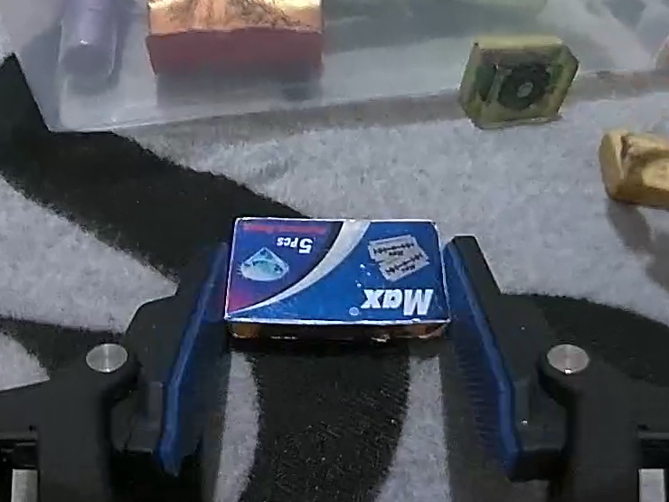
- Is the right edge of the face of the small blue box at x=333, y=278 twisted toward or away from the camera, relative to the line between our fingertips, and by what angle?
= 3° away from the camera.
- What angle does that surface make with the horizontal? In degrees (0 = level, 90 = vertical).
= 3°.
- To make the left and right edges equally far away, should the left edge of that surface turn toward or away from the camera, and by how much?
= Turn it 3° away from the camera.
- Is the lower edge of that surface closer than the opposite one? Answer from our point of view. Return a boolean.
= True
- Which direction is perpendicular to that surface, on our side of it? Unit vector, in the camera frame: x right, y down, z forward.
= x=0.05, y=-0.49, z=-0.87
